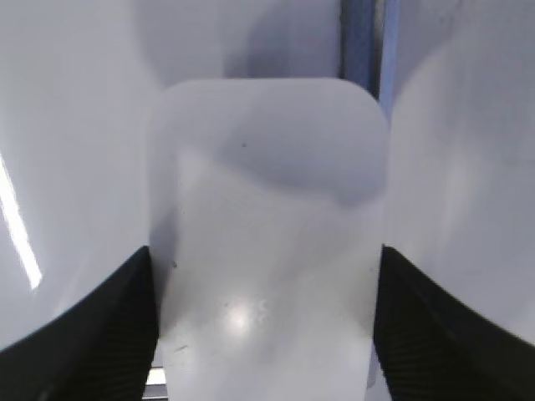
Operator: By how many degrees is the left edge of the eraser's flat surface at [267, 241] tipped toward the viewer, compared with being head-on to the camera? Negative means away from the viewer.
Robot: 0
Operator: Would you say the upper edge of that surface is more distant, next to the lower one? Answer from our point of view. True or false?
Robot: False
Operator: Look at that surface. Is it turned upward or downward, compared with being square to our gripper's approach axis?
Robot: Upward
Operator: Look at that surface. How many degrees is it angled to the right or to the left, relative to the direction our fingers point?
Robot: To the left by 1°
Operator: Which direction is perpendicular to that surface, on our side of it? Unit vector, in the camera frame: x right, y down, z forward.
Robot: x=0.00, y=0.30, z=-0.95
